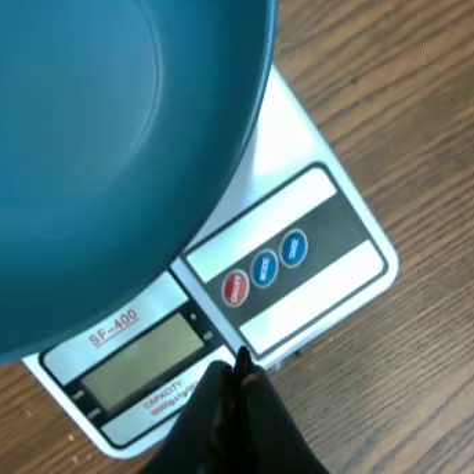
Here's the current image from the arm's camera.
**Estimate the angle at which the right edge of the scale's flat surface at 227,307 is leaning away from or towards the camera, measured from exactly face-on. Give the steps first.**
Normal (right, down, forward): [0.04, 0.19, -0.98]
Result: away from the camera by 1 deg

